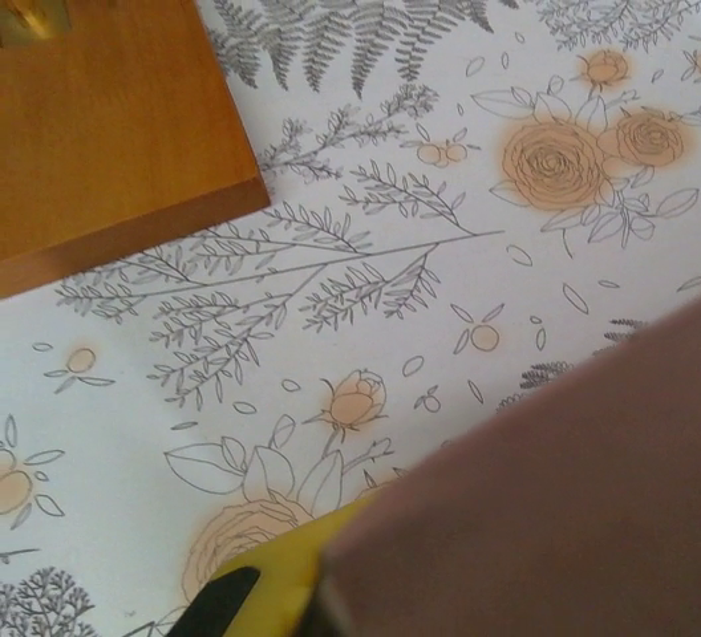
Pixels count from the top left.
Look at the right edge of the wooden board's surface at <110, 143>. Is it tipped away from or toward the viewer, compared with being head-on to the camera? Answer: toward
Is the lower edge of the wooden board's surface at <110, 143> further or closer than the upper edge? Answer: closer
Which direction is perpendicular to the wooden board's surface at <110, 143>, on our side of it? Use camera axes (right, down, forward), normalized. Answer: [-0.12, -0.36, -0.92]
